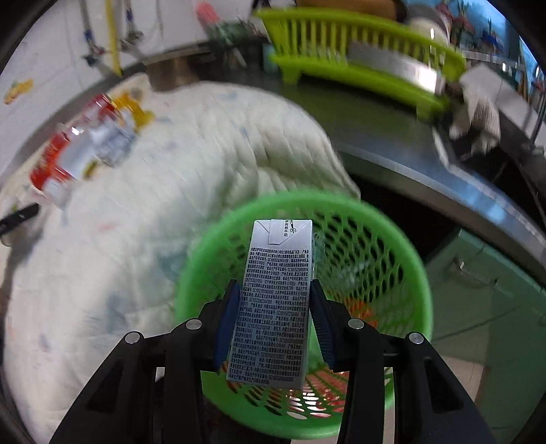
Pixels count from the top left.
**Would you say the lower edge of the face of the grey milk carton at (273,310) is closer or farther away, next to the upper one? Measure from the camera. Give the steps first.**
Normal (right, down, forward): (-0.10, -0.58, -0.81)
Result: closer

